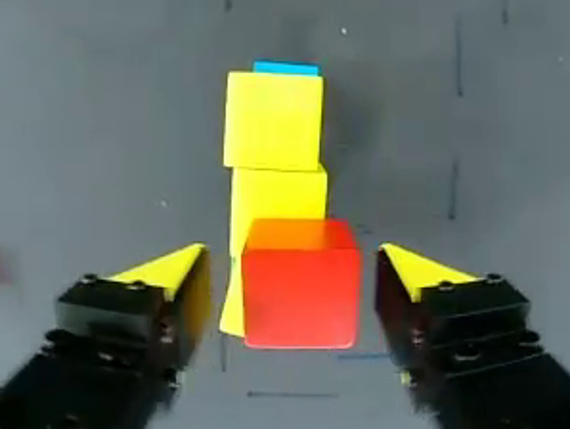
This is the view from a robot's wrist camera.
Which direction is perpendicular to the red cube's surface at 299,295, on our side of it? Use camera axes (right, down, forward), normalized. [-0.12, 0.10, -0.99]
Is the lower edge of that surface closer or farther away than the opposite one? Farther away
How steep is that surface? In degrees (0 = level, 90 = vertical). 10 degrees
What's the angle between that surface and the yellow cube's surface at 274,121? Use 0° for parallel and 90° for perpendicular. 11 degrees
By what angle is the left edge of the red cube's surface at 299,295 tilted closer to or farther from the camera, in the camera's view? Farther by 5 degrees
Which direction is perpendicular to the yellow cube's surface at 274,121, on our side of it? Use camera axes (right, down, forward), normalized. [-0.02, 0.26, -0.97]
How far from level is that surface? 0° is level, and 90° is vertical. 1 degree
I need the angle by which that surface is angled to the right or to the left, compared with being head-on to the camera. Left by 2 degrees
